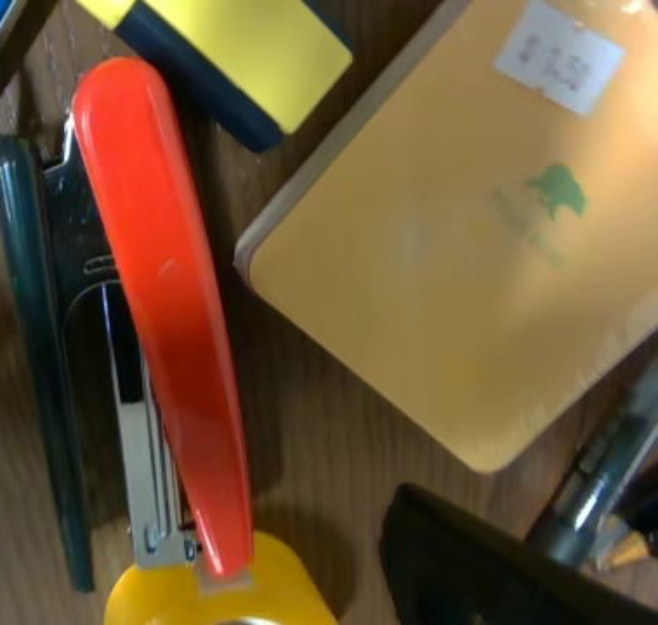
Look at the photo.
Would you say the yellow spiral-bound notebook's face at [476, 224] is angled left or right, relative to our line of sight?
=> Right.
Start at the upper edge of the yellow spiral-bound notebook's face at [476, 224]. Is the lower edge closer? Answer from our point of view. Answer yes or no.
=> No.
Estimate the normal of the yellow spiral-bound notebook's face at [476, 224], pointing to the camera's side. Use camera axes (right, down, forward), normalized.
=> (0.40, 0.34, -0.85)
